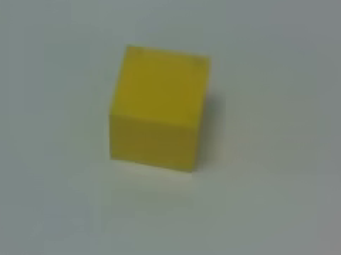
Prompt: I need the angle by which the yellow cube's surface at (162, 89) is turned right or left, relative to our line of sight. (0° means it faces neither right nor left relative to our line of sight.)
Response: 5 deg right

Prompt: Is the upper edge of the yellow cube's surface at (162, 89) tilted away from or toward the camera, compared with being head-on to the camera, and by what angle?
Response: 37 deg away

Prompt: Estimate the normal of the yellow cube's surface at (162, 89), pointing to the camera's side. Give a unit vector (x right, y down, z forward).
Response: [0.08, -0.56, -0.82]

